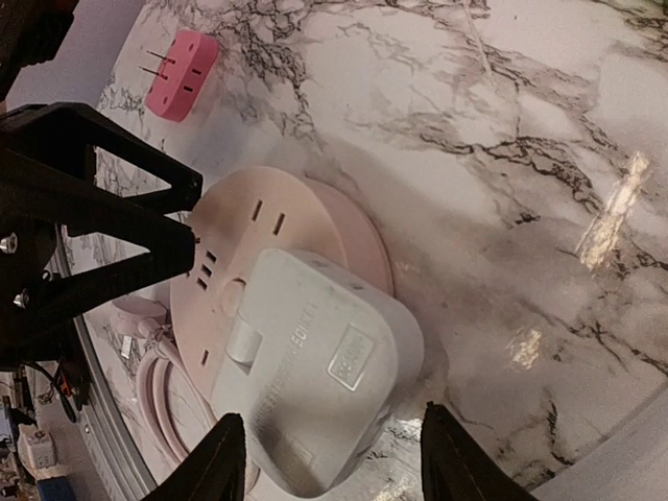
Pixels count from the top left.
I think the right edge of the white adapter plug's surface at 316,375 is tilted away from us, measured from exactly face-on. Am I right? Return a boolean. False
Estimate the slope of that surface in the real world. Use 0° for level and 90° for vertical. 0°
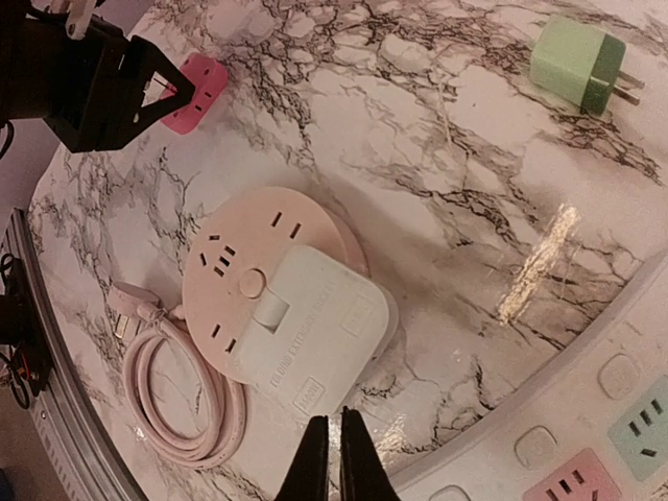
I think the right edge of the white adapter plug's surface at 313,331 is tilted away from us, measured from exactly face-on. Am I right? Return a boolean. False
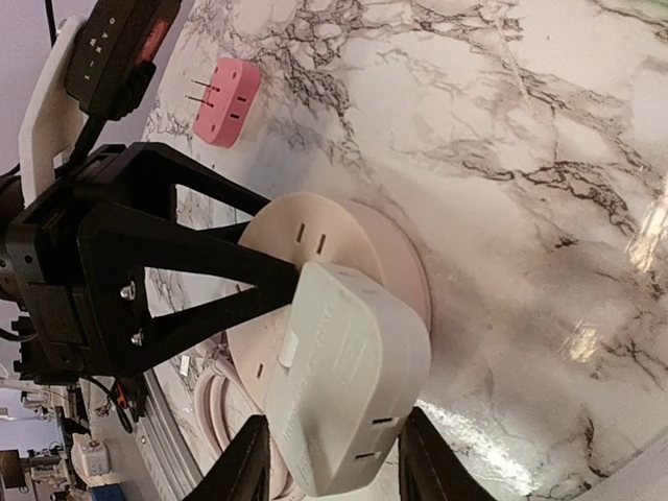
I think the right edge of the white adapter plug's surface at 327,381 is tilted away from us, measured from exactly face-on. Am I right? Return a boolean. False
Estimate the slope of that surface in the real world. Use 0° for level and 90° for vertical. 14°
